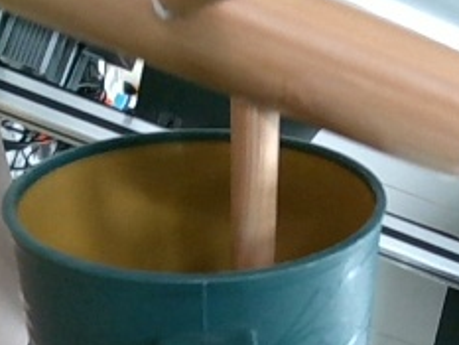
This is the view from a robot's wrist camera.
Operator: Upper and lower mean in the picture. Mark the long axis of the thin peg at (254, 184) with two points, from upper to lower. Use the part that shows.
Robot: (253, 97) and (256, 269)
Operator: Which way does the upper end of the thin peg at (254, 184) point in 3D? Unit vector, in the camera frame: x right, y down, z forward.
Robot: x=-0.03, y=-0.94, z=-0.33
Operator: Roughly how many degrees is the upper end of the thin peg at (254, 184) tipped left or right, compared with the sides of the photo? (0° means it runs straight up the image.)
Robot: 1° left.
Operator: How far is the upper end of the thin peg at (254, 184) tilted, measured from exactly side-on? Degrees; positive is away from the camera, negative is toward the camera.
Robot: -21
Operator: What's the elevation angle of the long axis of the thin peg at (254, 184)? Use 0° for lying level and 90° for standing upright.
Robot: 22°.
